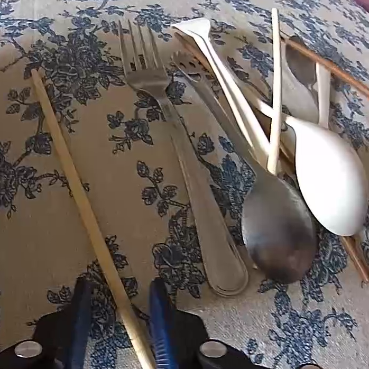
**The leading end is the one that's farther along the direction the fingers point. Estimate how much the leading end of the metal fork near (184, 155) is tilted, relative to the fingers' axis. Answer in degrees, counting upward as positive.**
47

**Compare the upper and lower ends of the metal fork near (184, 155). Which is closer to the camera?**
lower

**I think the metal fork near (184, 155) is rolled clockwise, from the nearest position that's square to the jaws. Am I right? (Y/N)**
N

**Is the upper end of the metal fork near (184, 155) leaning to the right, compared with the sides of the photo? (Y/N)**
N

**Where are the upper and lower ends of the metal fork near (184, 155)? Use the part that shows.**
(123, 19) and (234, 295)

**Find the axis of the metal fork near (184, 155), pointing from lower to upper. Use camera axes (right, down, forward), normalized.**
x=-0.31, y=-0.84, z=0.45

